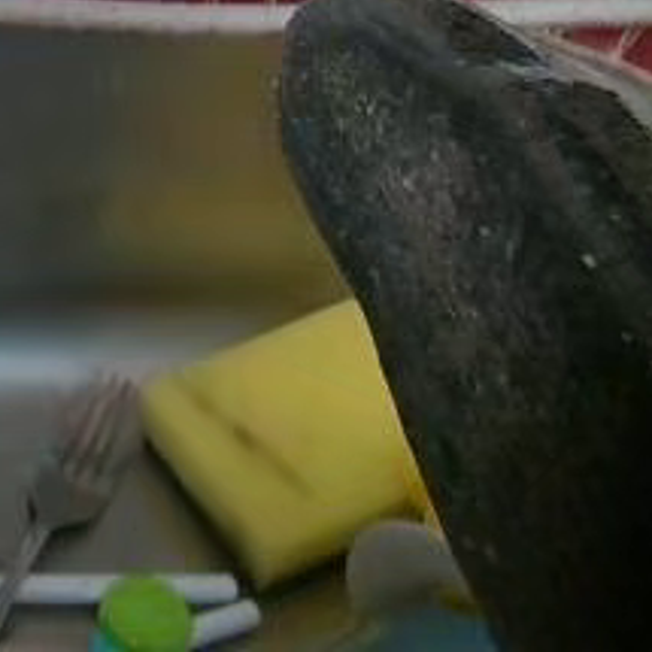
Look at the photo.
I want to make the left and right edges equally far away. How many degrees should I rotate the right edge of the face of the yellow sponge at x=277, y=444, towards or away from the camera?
Turn it 1° towards the camera
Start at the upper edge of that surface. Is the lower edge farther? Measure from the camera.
No
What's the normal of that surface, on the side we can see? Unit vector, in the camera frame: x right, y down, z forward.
[0.04, -0.68, -0.73]
